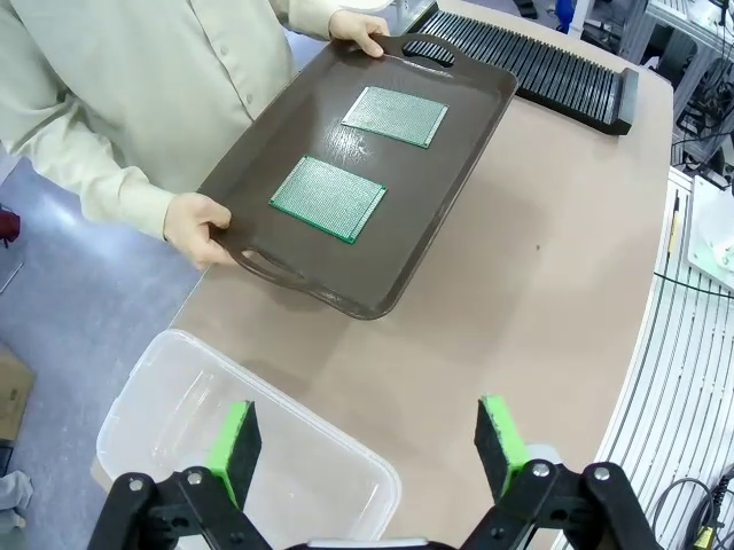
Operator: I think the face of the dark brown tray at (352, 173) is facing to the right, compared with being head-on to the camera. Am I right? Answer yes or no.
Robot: no
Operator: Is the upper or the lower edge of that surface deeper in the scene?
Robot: the upper edge
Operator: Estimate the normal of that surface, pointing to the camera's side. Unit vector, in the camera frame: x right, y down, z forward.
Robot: [-0.16, -0.38, -0.91]
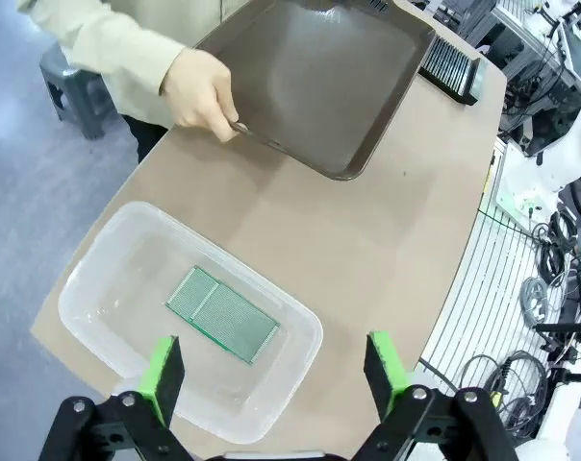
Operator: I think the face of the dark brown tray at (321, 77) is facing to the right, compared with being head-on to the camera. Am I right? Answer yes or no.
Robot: yes
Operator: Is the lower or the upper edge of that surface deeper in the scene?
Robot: the upper edge
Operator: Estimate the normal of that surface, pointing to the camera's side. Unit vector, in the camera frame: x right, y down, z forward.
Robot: [0.12, -0.27, -0.96]
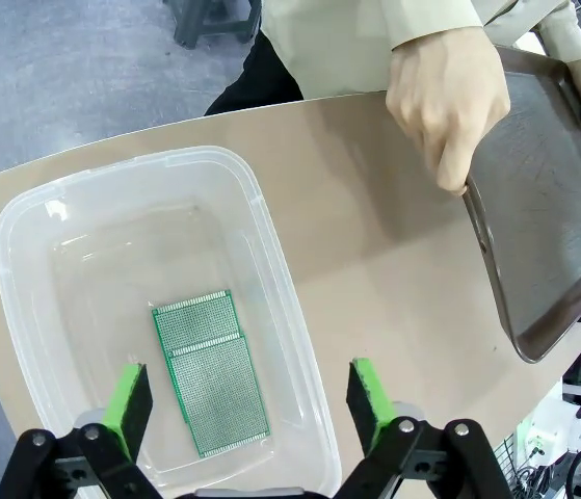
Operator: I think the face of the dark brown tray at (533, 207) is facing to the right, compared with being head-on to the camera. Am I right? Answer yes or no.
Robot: yes
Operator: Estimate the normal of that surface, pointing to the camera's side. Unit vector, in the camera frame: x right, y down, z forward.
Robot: [0.36, -0.18, -0.92]
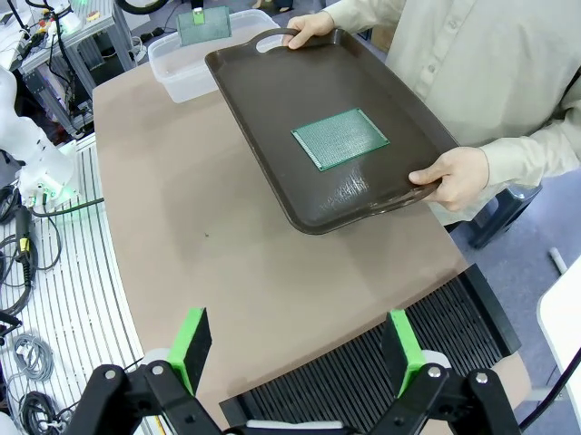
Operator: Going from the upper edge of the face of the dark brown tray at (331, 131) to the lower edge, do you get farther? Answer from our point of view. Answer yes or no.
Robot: no
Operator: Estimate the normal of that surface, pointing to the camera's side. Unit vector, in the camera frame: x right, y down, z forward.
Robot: [0.04, -0.48, -0.88]
